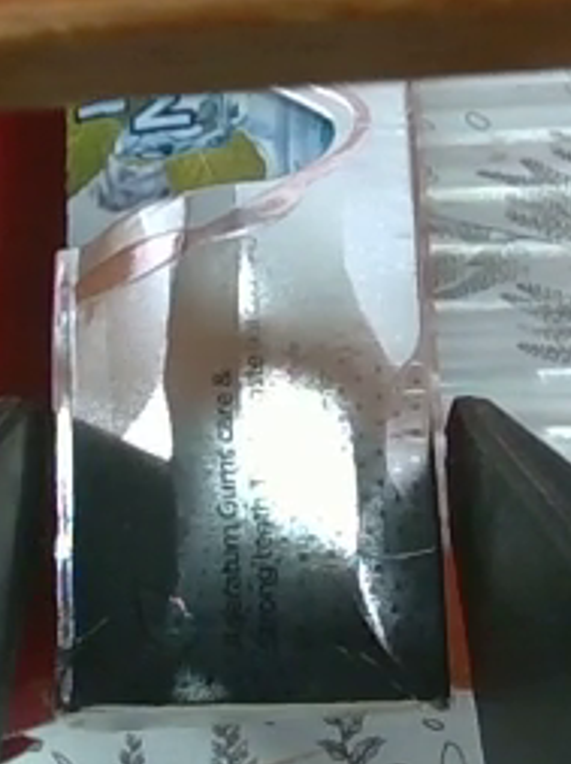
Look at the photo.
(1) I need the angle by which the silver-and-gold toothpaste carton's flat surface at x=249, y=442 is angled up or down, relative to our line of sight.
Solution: 8° up.
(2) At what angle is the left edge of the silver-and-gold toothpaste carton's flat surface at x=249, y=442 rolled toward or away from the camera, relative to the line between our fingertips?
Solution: 4° away.
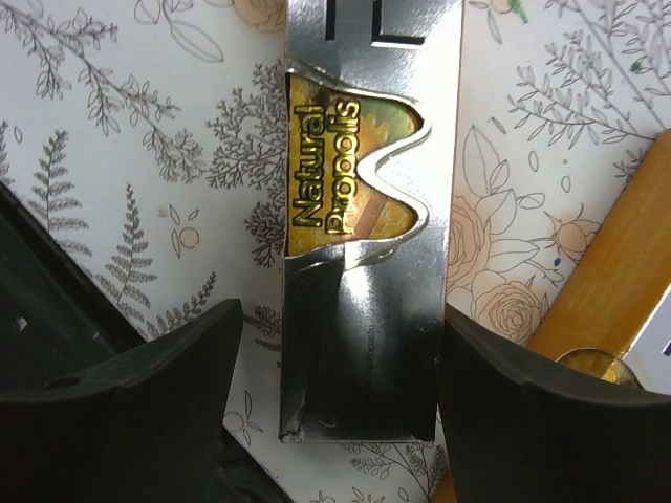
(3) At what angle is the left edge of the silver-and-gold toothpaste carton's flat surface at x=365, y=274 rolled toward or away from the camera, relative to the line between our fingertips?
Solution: 3° toward.
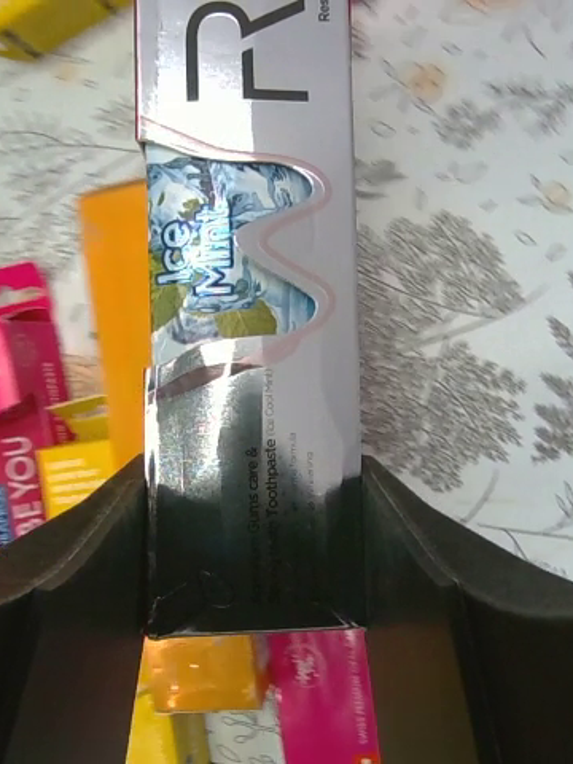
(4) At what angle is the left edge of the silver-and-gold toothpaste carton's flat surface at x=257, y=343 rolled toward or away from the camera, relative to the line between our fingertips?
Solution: 3° toward.
